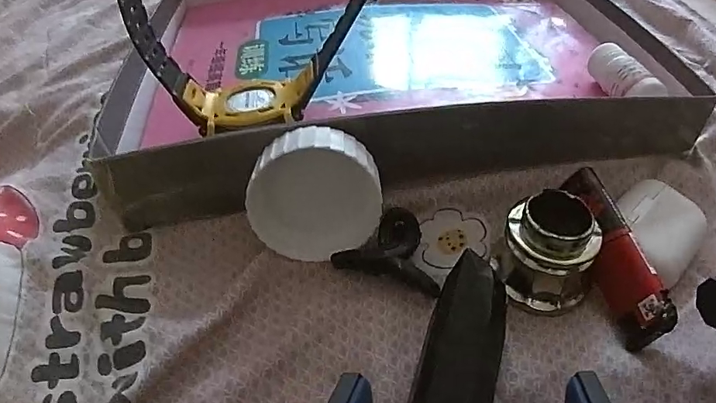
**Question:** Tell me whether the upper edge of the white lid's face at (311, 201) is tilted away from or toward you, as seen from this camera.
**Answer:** Toward.

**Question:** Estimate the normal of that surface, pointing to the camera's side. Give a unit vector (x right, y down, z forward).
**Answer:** x=0.03, y=0.53, z=-0.85

